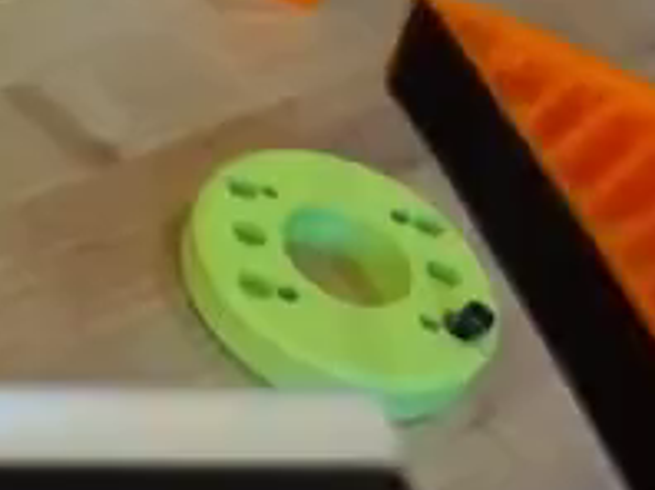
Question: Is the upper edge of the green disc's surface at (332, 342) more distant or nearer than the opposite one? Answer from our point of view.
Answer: More distant

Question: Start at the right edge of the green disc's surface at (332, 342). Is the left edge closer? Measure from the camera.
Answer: Yep

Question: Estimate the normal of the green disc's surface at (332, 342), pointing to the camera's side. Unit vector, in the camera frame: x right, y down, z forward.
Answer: x=0.35, y=-0.65, z=-0.67

